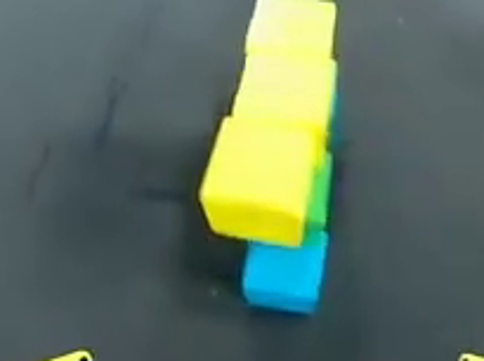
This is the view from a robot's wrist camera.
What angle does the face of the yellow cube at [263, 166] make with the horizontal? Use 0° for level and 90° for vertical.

3 degrees

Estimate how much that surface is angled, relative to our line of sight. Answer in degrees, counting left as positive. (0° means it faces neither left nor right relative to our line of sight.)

0

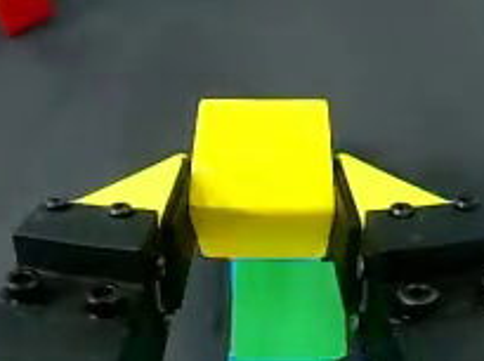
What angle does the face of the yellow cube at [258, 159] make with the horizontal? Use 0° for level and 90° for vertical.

5 degrees

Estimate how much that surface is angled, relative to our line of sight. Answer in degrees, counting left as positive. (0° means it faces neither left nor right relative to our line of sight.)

2

